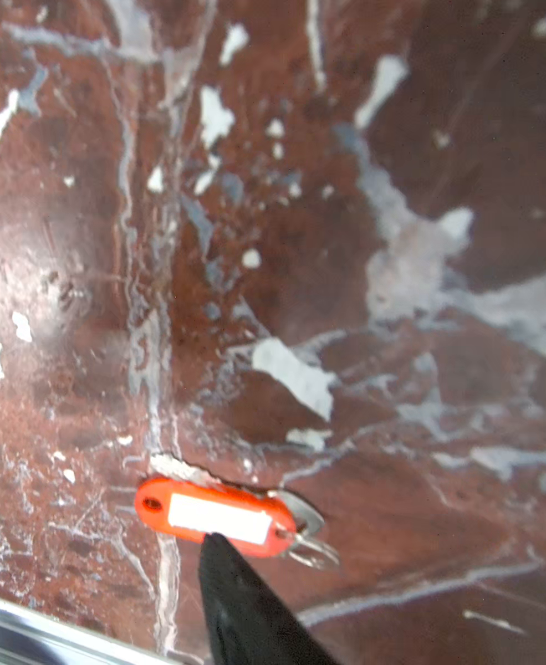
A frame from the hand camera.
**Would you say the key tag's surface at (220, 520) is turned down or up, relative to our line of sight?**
Down

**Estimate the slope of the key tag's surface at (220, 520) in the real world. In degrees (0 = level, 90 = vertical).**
1 deg

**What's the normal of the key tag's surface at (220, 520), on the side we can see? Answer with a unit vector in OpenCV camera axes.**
[0.16, 0.46, -0.87]

